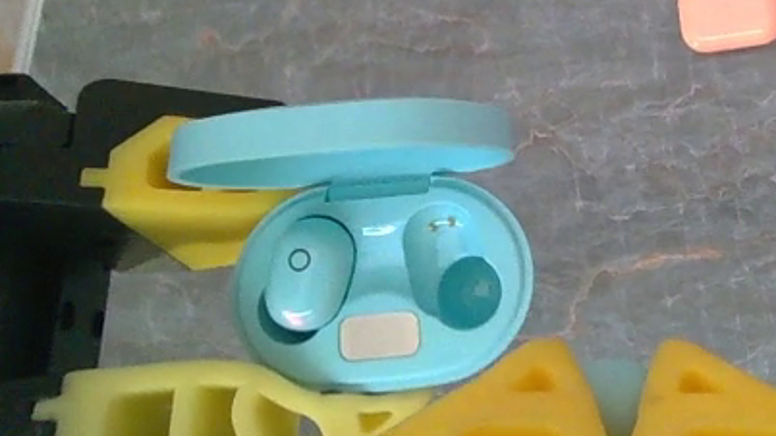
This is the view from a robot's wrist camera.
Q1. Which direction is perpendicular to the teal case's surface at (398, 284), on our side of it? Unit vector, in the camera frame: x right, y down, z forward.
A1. [-0.25, -0.09, -0.96]

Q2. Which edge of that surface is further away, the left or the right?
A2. The left edge

